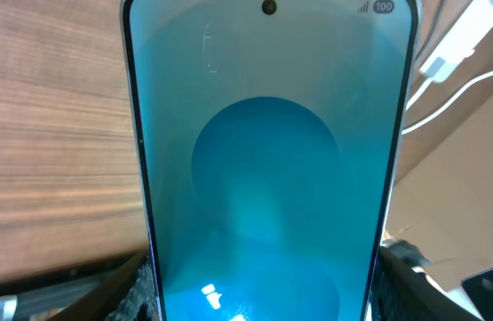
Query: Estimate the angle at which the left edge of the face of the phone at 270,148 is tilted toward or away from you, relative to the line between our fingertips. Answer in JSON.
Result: {"direction": "toward", "degrees": 1}
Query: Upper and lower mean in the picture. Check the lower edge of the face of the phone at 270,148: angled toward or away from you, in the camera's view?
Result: away
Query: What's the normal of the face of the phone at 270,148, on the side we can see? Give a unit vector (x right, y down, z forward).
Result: (-0.04, 0.30, -0.95)
